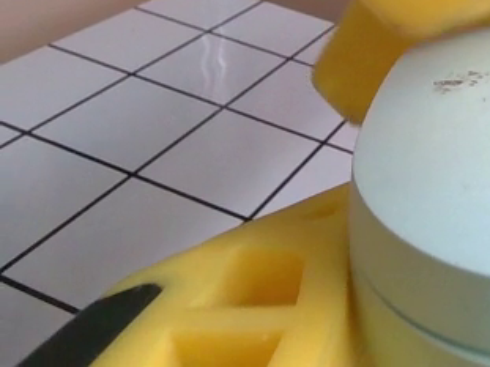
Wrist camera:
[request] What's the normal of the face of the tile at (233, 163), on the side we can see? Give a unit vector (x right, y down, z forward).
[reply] x=-0.03, y=-0.76, z=-0.65
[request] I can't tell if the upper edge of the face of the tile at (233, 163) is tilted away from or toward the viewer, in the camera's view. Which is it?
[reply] away from the viewer
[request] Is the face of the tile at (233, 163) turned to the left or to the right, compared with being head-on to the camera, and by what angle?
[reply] 4 degrees to the left
